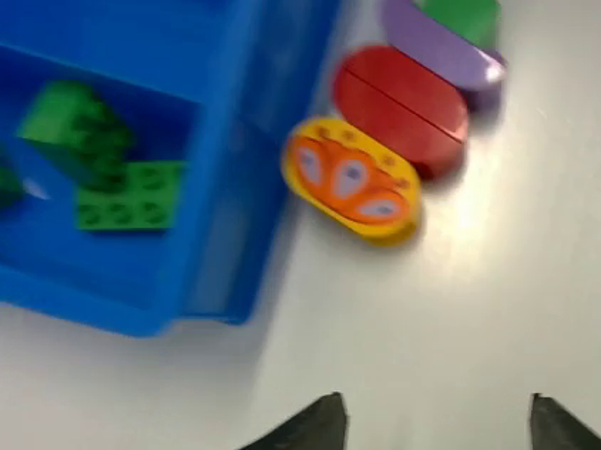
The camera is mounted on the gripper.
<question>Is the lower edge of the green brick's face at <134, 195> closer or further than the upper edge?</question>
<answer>closer</answer>
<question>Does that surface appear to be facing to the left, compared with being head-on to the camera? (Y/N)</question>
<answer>Y</answer>
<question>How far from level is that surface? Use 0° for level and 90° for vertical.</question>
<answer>1 degree</answer>
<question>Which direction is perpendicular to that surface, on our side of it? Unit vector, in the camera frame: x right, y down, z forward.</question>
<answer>[-0.28, -0.18, -0.94]</answer>
